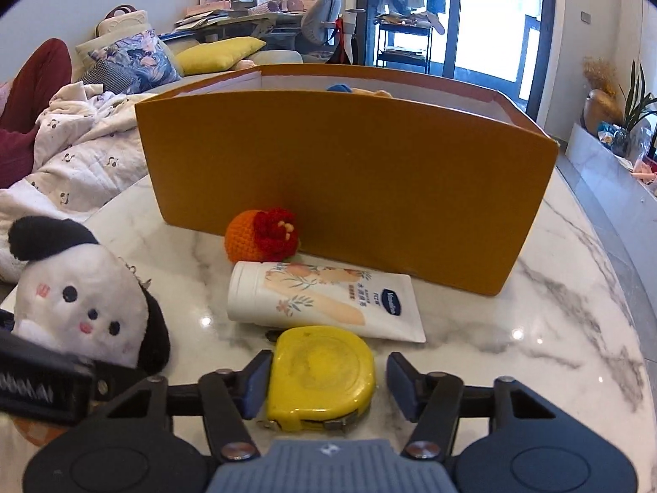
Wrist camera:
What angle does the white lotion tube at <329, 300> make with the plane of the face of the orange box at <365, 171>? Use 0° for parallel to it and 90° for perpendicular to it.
19°

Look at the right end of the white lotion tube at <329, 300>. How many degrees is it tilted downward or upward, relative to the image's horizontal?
8° down

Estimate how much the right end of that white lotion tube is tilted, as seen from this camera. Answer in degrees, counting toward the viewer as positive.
-11

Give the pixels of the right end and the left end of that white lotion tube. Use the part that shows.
<429, 313> and <229, 285>

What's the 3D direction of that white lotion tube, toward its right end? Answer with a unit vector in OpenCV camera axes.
x=0.98, y=0.17, z=0.15

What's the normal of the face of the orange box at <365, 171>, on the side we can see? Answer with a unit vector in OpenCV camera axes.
x=-0.32, y=0.57, z=-0.75

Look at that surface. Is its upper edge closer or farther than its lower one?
Closer

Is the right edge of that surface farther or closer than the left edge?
Closer

